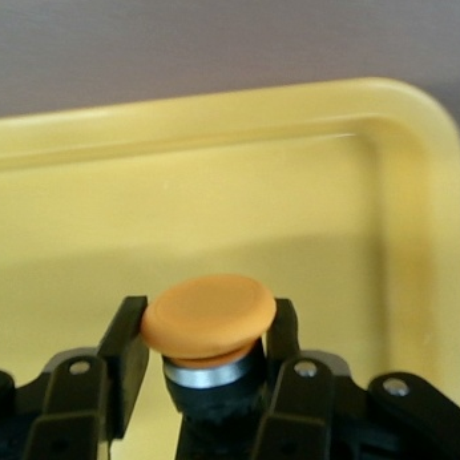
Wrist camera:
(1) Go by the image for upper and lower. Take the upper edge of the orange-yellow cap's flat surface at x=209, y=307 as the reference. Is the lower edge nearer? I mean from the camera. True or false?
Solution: True
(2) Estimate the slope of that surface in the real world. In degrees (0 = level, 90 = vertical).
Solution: 81°
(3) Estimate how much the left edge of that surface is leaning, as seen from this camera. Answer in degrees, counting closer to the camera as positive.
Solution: -7
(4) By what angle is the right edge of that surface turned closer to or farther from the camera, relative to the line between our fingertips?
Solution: 2° closer to the camera
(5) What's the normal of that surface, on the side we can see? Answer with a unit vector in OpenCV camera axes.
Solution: (-0.05, -0.88, -0.47)
